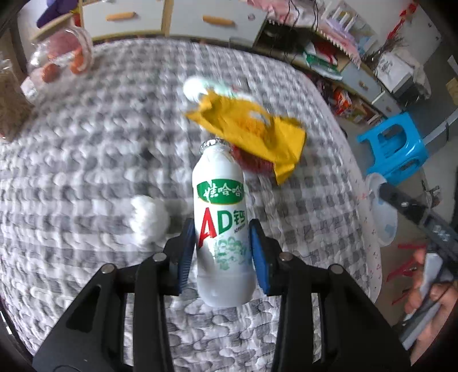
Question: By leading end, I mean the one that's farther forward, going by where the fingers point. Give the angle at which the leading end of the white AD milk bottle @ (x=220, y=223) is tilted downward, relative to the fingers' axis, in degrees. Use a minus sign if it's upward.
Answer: -53

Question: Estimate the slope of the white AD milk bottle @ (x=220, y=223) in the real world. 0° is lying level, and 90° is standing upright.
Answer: 0°

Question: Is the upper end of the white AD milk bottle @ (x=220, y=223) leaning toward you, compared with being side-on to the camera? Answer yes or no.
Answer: no

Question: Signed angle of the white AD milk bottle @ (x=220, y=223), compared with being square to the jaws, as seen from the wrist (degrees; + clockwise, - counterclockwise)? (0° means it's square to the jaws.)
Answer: -6

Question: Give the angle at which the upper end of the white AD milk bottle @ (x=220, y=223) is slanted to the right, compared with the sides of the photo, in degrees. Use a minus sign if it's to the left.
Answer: -5

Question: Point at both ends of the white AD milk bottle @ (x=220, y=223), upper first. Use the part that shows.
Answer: (x=213, y=139) and (x=228, y=306)

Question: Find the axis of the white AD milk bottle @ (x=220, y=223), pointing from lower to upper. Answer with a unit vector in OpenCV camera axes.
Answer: (-0.10, -0.94, 0.33)

